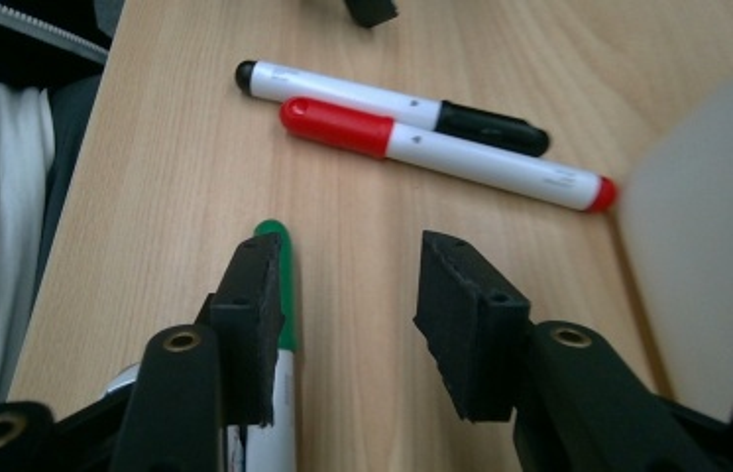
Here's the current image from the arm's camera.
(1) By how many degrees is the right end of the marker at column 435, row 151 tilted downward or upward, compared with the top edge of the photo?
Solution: down by 15°
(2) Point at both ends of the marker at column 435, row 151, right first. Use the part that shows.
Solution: column 614, row 199 and column 280, row 110
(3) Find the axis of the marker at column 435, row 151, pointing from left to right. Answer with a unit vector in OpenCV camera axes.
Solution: (0.96, 0.28, 0.02)
